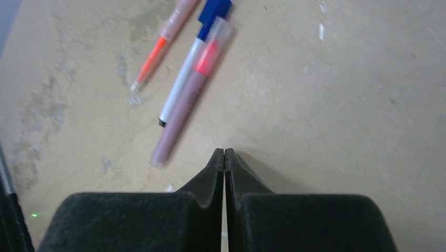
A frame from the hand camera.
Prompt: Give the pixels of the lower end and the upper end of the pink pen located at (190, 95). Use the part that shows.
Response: (155, 166) and (226, 21)

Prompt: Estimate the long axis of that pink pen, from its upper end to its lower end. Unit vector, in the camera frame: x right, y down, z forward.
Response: (-0.47, 0.85, 0.23)

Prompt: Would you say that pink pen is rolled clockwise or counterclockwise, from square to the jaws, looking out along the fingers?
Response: Clockwise.

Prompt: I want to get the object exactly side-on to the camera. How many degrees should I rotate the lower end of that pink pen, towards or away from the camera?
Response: Turn it 11 degrees towards the camera.

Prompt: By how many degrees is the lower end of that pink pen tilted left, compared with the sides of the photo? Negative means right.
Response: 26

